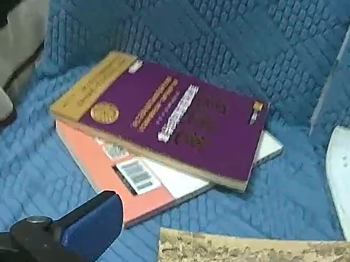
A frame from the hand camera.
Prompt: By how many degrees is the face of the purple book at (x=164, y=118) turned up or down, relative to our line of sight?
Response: Up by 50°

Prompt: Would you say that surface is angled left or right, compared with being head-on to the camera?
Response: Right

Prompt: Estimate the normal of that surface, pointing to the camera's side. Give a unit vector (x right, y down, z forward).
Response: x=0.17, y=-0.74, z=-0.65

